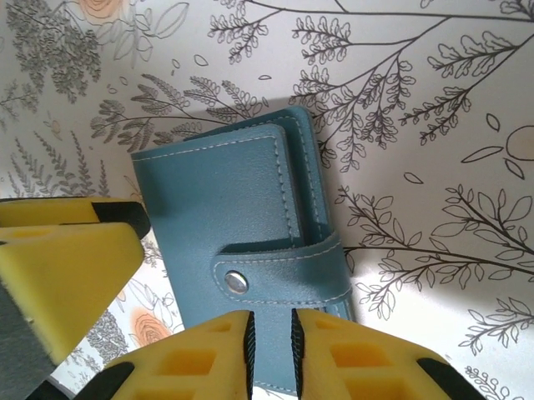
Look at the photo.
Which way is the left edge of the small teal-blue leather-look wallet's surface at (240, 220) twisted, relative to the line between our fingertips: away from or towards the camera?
Away.
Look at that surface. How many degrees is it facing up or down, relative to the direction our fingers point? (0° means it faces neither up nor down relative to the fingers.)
Up by 7 degrees.
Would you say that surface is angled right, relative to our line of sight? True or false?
False.
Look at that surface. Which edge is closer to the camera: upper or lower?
Upper.
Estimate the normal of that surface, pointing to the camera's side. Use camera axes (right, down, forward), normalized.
[-0.48, 0.28, -0.83]
